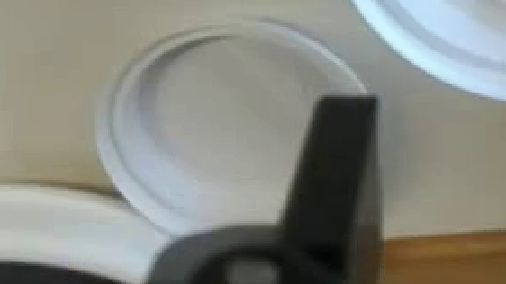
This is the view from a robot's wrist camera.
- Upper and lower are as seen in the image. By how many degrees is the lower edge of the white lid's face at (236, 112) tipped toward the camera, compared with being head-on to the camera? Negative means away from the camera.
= -34
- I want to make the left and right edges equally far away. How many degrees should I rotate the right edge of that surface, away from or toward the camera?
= turn it 11 deg away from the camera
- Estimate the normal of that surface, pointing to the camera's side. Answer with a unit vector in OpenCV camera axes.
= [-0.15, 0.57, -0.81]
